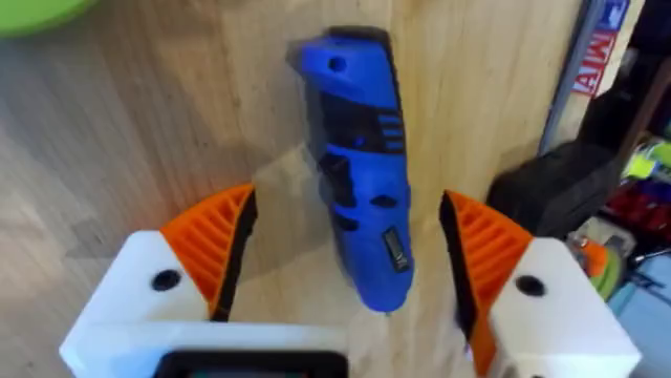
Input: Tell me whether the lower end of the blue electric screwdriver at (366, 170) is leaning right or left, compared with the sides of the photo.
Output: Right.
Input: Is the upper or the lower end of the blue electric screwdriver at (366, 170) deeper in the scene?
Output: Lower.
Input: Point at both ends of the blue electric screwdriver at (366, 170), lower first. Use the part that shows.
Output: (387, 312) and (345, 25)
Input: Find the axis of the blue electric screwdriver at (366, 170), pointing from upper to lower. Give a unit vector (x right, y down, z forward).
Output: (0.17, 0.78, 0.61)
